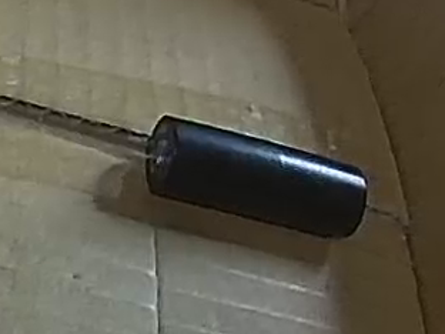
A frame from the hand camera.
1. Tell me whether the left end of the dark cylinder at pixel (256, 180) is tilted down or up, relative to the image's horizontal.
Up.
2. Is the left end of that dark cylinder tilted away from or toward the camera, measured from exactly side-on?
Toward.
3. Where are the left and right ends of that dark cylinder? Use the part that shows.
(145, 150) and (365, 213)
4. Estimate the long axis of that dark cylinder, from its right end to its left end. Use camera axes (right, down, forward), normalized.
x=-0.89, y=-0.21, z=-0.40
